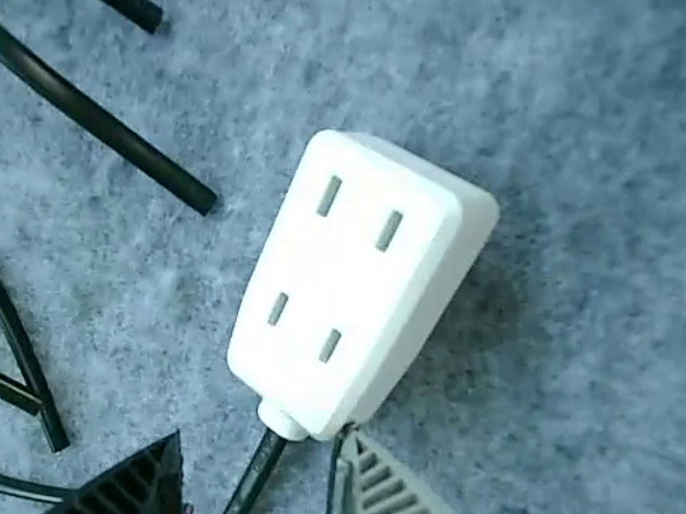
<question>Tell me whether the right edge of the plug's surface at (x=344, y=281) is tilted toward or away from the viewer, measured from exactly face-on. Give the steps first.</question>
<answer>Normal (right, down, forward): [-0.41, 0.07, -0.91]
Result: Toward the viewer</answer>
